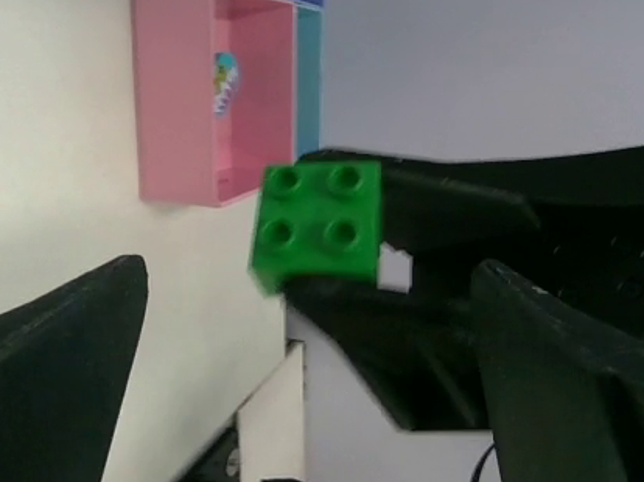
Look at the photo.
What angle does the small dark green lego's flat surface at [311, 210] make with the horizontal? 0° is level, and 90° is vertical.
79 degrees.
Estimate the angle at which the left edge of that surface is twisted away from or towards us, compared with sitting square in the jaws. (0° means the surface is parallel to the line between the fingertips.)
Away by 6 degrees.
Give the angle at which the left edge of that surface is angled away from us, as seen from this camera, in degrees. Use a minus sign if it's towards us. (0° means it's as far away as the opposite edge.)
8
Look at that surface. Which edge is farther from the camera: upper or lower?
Upper.
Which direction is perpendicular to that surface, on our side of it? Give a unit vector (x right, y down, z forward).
[-0.11, -0.32, -0.94]
